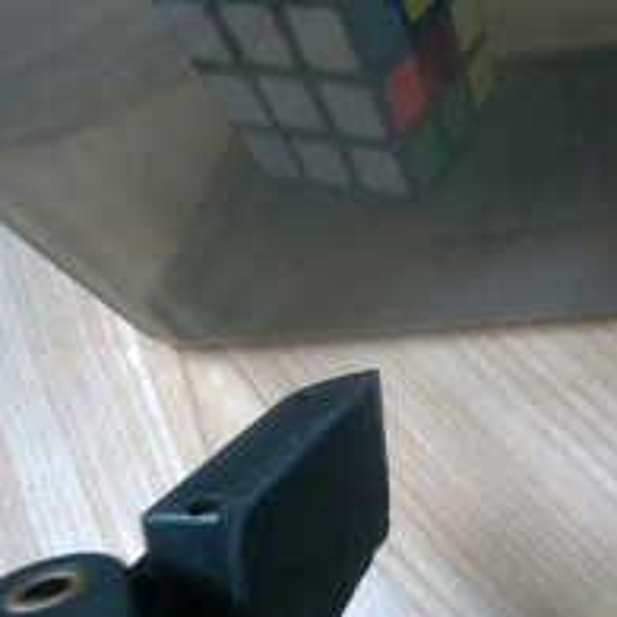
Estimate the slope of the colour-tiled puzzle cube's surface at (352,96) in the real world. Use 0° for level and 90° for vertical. 84 deg
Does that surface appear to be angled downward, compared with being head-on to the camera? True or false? True
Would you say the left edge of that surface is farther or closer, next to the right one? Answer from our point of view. Farther
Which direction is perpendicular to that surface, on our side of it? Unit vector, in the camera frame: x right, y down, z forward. x=-0.18, y=0.82, z=-0.55
